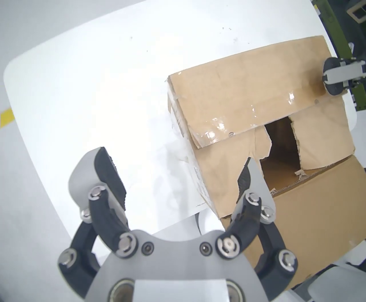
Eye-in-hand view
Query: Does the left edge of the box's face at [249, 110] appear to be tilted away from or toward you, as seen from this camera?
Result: toward
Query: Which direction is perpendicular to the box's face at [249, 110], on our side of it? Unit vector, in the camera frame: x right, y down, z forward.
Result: [0.13, 0.05, -0.99]
